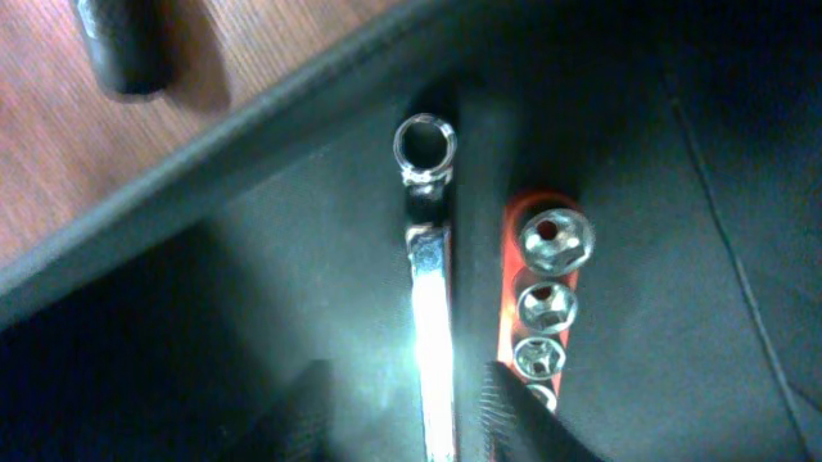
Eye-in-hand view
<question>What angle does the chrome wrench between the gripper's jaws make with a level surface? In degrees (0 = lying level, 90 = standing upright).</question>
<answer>2 degrees</answer>
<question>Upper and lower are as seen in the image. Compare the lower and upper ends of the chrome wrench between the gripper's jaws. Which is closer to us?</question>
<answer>The upper end</answer>
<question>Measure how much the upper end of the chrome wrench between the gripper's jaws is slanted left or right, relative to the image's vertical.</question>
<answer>Left by 3 degrees</answer>
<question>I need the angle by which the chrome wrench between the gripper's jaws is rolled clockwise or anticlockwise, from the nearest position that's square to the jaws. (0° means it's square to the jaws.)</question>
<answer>Anticlockwise by 4 degrees</answer>
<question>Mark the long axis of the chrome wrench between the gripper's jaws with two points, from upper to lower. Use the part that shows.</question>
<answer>column 423, row 114 and column 439, row 461</answer>
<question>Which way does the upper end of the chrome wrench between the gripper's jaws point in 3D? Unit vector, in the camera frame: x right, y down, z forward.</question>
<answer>(-0.05, -0.96, -0.27)</answer>
